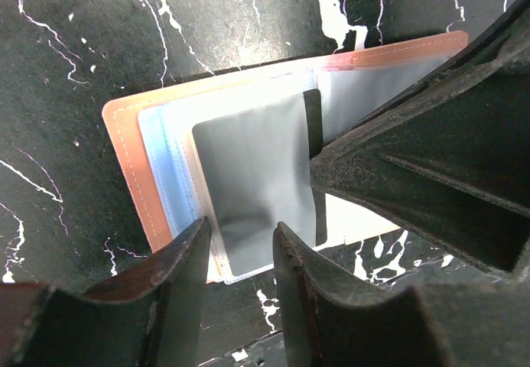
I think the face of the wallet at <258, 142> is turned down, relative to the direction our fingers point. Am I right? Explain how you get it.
Normal (right, down, forward): (0.36, 0.41, -0.84)
Fingers: (-0.04, -0.76, 0.65)
Result: no

